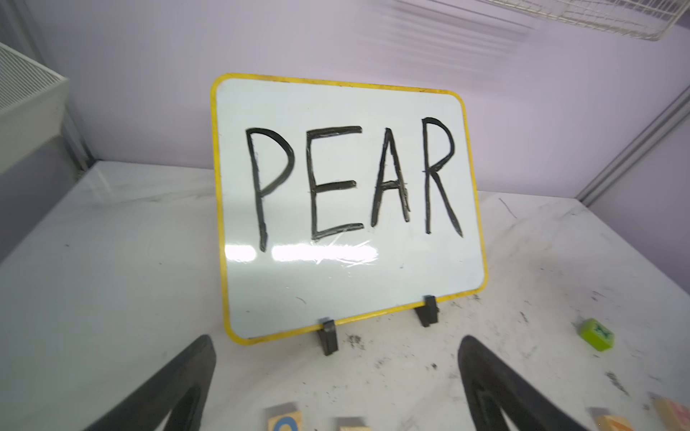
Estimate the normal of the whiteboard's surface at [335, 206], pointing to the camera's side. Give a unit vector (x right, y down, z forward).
[0.31, -0.10, -0.95]

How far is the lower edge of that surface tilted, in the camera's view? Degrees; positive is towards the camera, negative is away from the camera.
8

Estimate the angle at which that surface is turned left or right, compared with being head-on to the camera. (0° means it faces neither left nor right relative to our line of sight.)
16° right

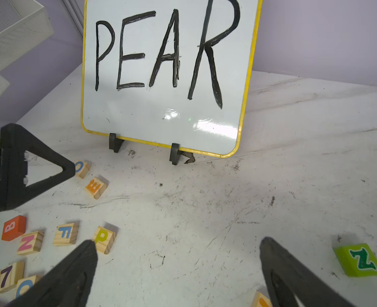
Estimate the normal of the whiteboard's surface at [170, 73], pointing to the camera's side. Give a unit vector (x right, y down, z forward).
[-0.30, 0.11, -0.95]

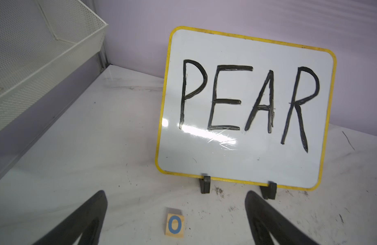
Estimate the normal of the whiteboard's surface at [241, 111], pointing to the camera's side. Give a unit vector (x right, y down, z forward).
[0.11, 0.03, -0.99]

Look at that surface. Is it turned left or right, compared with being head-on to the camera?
right

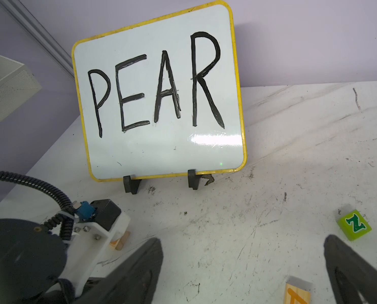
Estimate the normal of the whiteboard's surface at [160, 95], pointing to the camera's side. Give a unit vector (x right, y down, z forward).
[-0.47, 0.09, -0.88]

